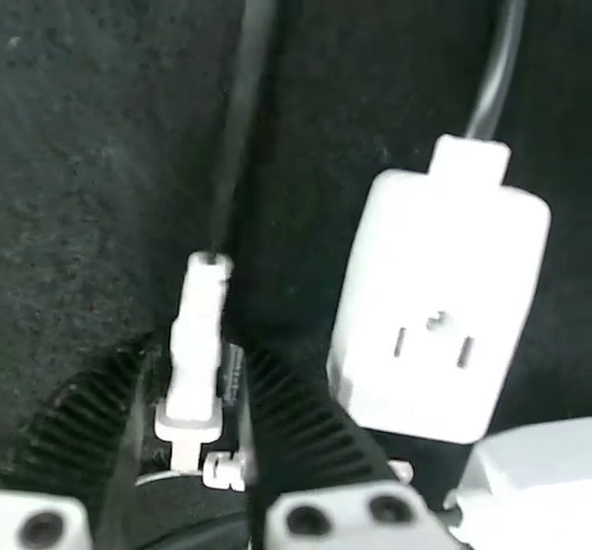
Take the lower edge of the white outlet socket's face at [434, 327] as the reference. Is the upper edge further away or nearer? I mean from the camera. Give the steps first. Normal (right, down, forward): x=0.01, y=0.35, z=-0.94
Result: Nearer.
